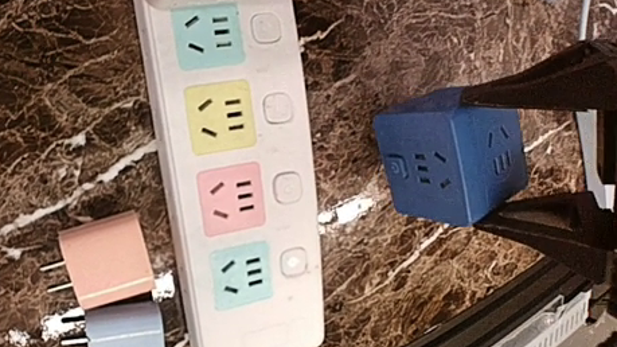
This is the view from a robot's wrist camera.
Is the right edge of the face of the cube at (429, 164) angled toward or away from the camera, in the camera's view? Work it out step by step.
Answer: Normal (right, down, forward): (-0.81, 0.35, -0.48)
Result: toward the camera
